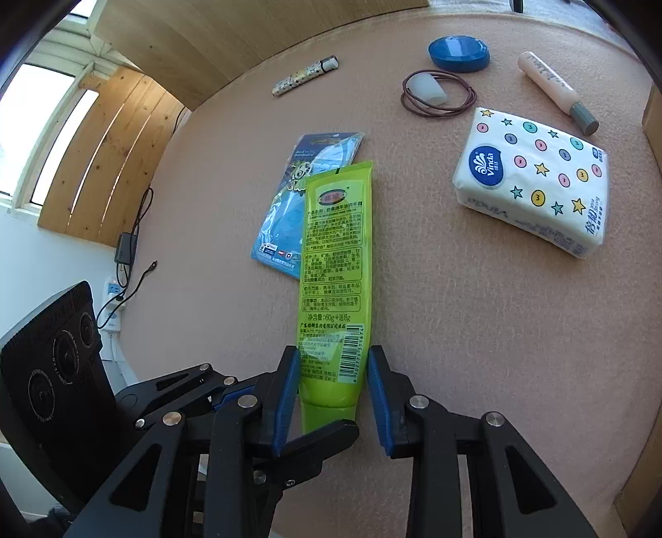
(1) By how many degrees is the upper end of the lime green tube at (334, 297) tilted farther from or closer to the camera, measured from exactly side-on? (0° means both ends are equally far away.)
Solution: Farther from the camera by 11°.
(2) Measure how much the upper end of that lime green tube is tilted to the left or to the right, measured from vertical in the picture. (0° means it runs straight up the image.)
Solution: To the right by 2°.
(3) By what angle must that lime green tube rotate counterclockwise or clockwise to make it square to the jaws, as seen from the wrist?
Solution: Turn it counterclockwise by 2°.
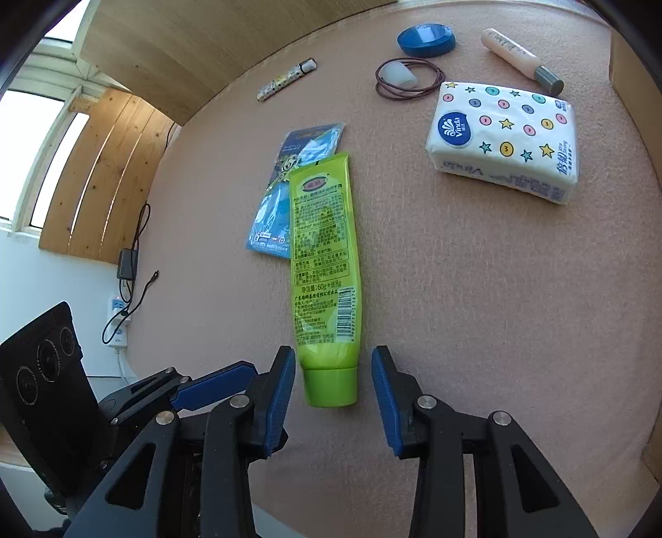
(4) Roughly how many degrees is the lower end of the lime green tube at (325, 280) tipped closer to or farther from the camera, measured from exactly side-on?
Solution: Closer to the camera by 23°.
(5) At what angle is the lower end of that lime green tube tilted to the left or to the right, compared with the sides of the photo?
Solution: To the right by 3°.
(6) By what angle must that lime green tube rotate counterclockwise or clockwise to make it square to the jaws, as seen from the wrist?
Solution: Turn it clockwise by 4°.
